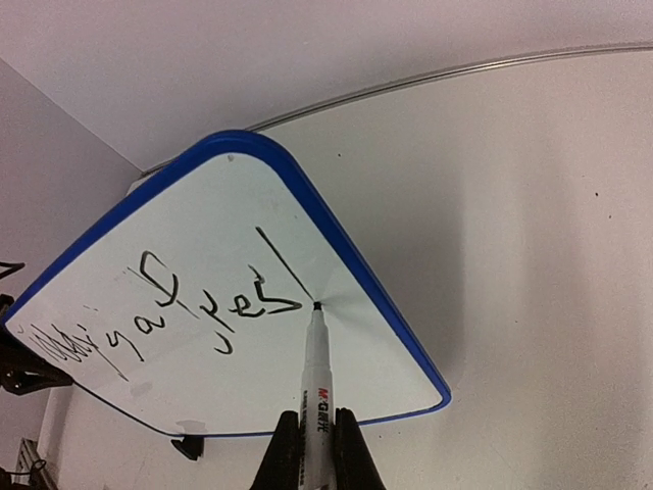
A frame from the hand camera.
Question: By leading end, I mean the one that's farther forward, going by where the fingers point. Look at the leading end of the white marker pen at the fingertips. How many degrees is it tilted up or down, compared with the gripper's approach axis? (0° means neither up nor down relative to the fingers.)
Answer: 5 degrees down

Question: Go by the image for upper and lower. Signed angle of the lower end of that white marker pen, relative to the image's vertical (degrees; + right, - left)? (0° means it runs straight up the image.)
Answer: 0

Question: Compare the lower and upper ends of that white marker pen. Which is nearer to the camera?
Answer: lower

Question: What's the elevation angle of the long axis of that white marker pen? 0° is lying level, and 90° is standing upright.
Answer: 30 degrees

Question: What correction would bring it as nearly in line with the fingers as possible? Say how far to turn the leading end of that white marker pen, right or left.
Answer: 0 degrees

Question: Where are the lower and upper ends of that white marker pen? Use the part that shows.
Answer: (318, 489) and (317, 302)

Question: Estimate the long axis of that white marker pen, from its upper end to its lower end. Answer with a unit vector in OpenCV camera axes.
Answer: x=0.03, y=0.36, z=-0.93

